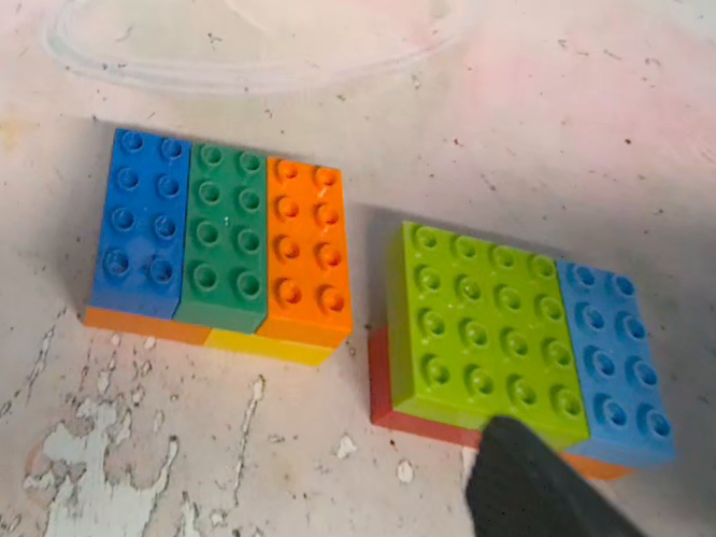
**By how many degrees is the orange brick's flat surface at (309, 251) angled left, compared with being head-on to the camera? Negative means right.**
-19

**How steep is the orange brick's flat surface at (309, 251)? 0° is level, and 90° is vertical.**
1 degree.

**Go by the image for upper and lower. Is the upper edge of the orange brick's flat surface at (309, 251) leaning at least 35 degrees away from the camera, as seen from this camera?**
No.

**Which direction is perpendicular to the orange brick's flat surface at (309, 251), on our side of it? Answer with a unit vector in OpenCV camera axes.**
(0.35, -0.39, -0.85)

